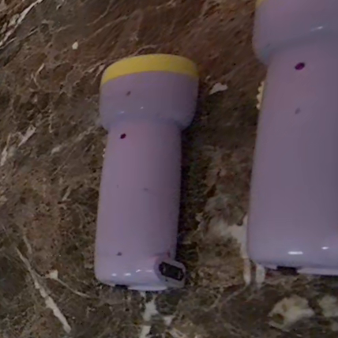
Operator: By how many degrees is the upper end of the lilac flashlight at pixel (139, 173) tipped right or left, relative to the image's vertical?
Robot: right by 3°
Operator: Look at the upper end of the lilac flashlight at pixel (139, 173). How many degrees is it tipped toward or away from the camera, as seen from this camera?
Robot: away by 15°
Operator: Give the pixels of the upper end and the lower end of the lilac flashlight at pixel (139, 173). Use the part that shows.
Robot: (145, 54) and (134, 289)
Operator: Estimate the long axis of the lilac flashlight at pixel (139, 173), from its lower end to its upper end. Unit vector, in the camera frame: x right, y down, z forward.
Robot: x=0.02, y=-0.96, z=0.26
